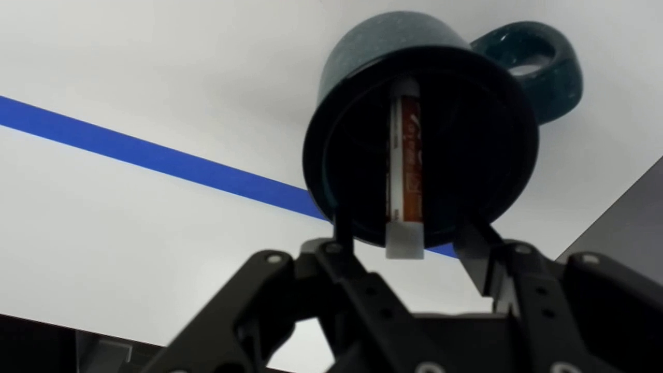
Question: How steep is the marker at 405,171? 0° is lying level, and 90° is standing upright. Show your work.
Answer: Ends: upper 404,81; lower 406,259
Axis, lower to upper (right, down, forward): [0.02, -0.99, 0.16]
Up: [-0.02, 0.58, -0.81]
Result: 45°.

